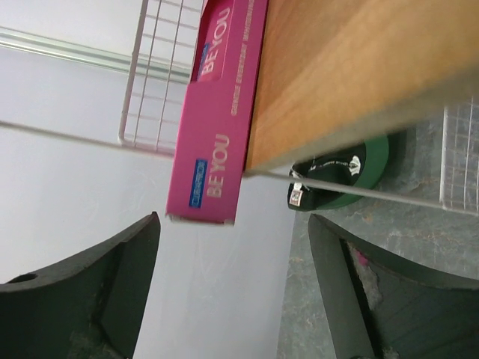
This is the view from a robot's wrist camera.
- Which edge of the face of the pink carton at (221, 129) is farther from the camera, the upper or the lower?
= the upper edge
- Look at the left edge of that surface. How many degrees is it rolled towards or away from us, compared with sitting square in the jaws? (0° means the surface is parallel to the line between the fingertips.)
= towards us by 3 degrees
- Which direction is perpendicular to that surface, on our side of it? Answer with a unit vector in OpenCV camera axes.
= [0.05, -0.13, -0.99]
